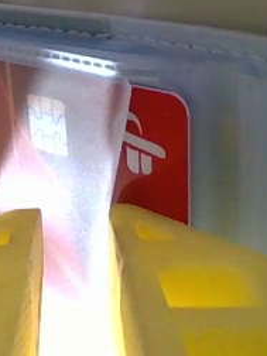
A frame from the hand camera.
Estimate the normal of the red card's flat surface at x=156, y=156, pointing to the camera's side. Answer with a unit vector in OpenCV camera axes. x=-0.53, y=0.38, z=-0.76
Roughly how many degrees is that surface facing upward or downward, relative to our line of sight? Downward by 24 degrees.
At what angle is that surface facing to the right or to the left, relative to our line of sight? To the left by 32 degrees.
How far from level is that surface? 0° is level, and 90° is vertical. 5 degrees.
